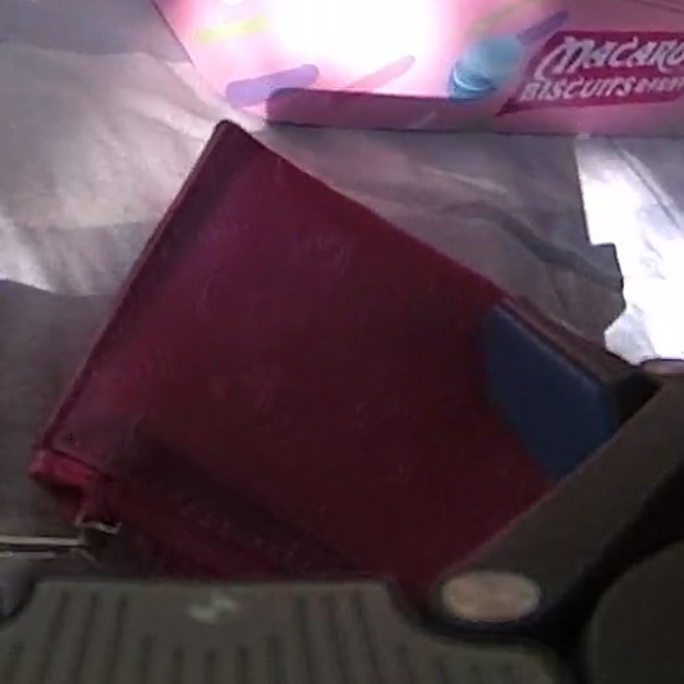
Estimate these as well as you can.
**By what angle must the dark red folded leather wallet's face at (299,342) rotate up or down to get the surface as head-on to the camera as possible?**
Turn it 2° up.

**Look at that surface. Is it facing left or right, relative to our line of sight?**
Right.

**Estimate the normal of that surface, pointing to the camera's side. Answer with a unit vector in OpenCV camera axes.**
[0.23, 0.03, -0.97]

